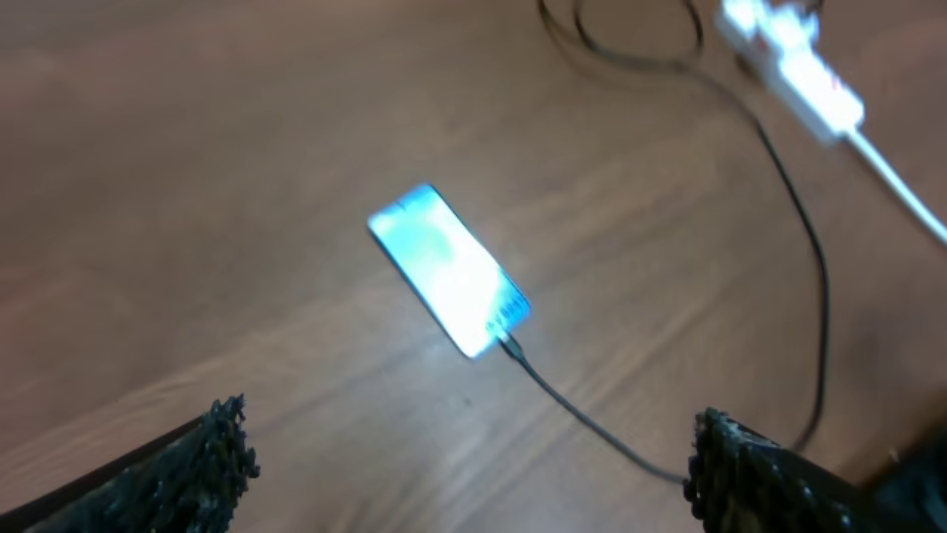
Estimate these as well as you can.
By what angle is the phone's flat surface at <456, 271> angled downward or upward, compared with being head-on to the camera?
18° upward

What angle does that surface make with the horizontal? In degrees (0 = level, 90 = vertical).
1°

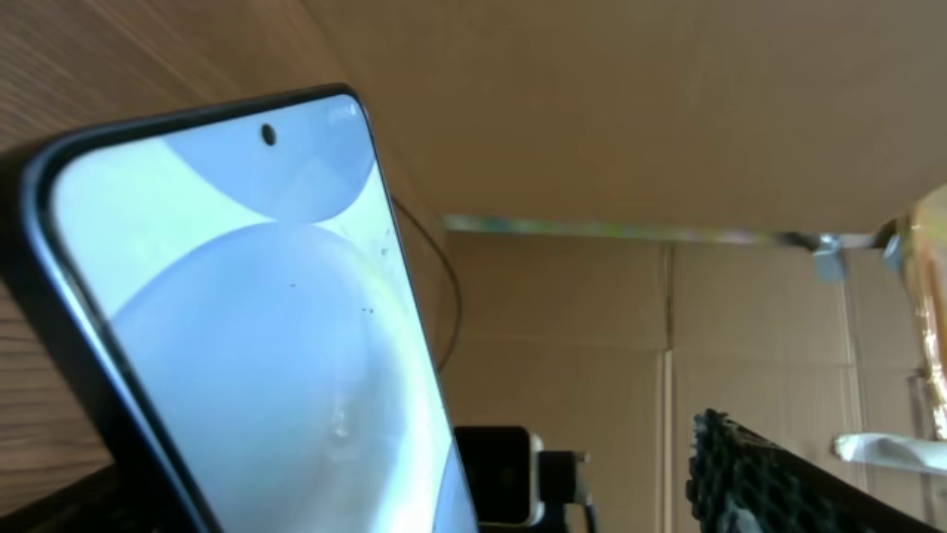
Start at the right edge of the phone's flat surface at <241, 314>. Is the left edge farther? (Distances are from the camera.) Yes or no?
No

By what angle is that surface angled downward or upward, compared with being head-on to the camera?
1° upward

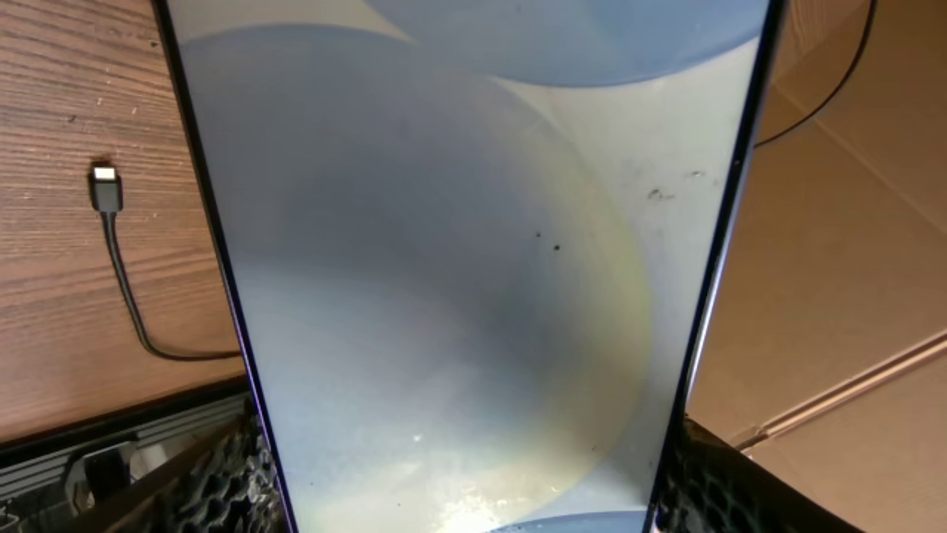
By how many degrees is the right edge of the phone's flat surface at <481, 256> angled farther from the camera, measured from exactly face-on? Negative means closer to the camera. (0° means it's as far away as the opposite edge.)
-1

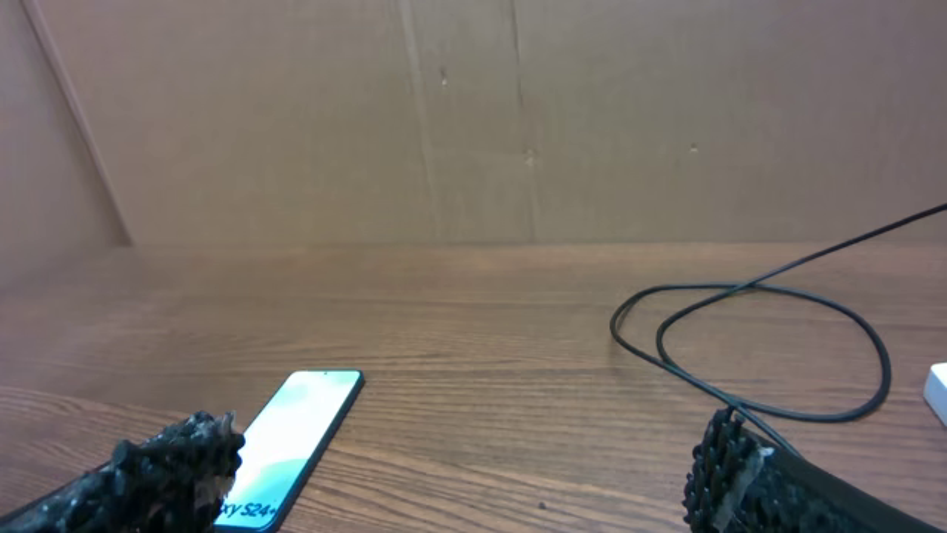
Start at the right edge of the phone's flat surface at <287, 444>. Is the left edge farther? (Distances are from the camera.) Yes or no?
Yes

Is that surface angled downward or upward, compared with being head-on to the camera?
Upward

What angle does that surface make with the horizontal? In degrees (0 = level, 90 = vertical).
1°

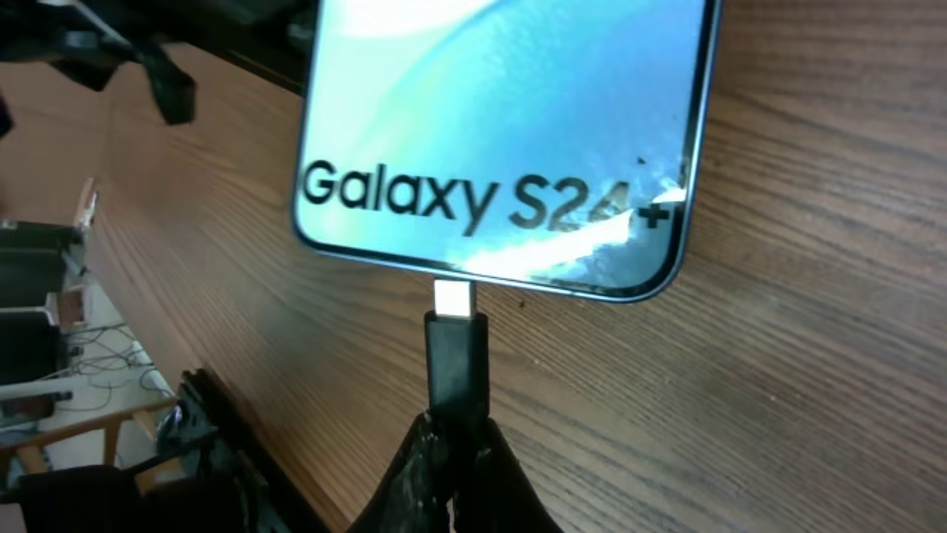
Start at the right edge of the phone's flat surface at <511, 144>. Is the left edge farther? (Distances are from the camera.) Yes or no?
Yes

